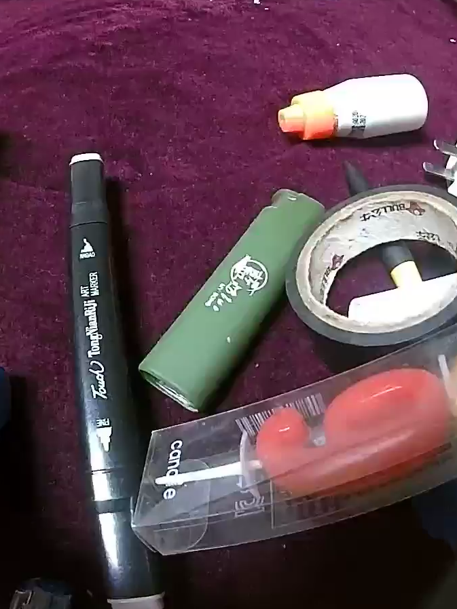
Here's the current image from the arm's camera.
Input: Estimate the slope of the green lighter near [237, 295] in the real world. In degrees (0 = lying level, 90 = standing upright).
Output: 2 degrees.
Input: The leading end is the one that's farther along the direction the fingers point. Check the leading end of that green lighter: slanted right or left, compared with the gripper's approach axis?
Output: Right.
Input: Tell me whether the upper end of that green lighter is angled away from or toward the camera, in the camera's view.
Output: Away.
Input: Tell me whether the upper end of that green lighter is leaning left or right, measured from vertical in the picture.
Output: Right.
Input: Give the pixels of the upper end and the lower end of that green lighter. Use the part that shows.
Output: [299, 190] and [172, 399]
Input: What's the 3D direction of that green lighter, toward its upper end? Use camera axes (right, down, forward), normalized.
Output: (0.48, -0.78, 0.41)
